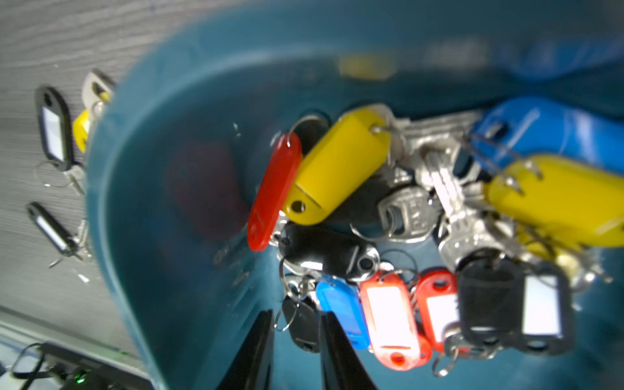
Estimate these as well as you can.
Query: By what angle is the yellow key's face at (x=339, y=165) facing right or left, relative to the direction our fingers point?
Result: Left by 6°.
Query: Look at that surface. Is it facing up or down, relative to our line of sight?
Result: Down.
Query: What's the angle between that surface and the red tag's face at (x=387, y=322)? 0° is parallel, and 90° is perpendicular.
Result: 9°.
